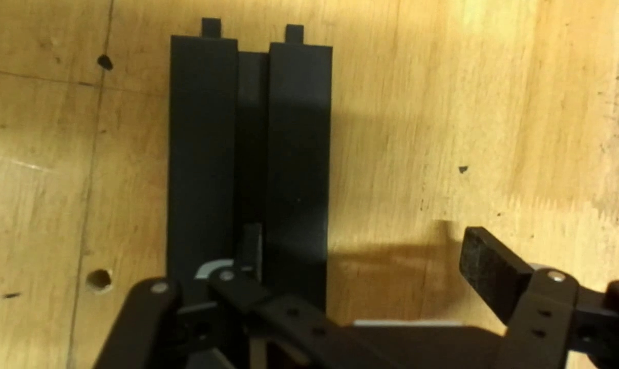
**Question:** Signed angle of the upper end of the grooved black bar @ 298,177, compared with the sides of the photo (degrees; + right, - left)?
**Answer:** 2

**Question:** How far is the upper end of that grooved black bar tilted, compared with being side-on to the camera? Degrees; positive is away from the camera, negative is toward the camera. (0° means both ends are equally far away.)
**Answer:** 0

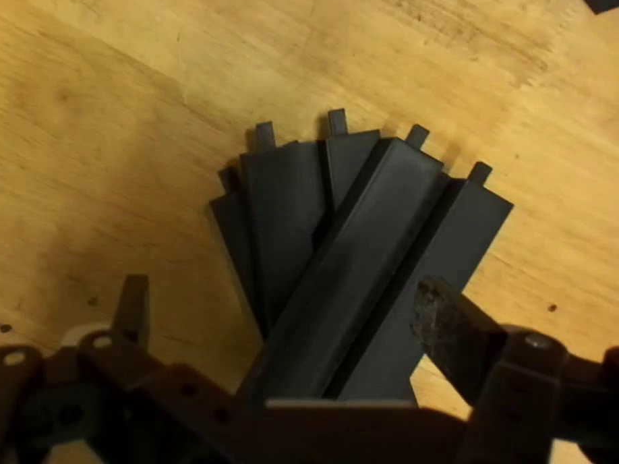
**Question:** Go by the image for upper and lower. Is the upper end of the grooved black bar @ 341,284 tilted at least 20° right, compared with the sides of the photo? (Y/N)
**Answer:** Y

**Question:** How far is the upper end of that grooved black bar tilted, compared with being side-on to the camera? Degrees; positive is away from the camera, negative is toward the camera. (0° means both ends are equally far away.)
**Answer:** -5

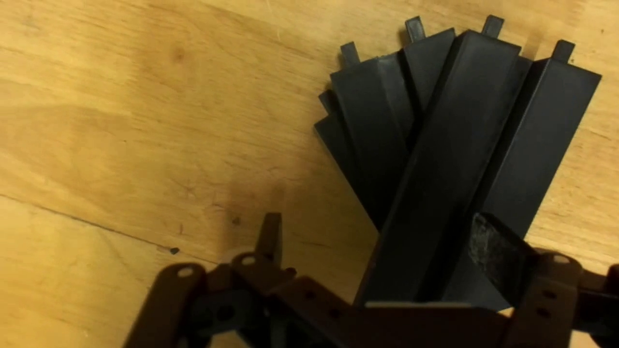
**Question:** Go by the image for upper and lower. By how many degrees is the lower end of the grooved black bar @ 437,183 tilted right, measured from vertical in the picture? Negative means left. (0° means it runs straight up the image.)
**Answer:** -23

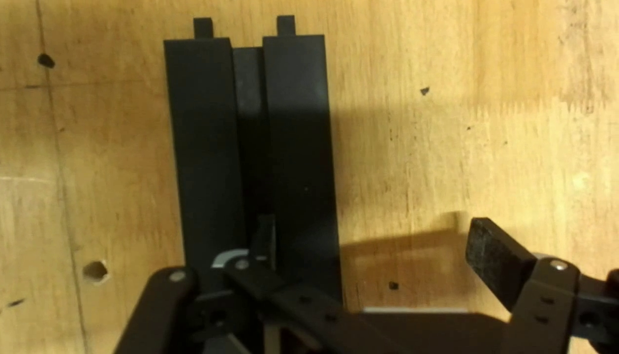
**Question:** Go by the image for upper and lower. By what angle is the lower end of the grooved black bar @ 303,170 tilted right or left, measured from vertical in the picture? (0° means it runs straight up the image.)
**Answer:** right by 4°

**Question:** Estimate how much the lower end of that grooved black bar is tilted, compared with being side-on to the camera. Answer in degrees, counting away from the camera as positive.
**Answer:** 3

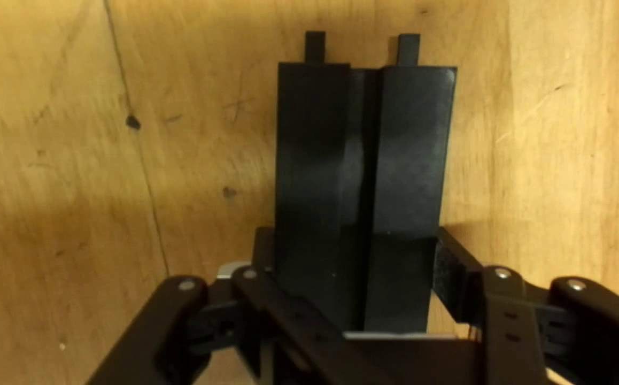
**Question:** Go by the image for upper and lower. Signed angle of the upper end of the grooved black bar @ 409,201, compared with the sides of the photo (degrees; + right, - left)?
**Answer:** 5

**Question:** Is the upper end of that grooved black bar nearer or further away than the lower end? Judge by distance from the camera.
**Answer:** nearer

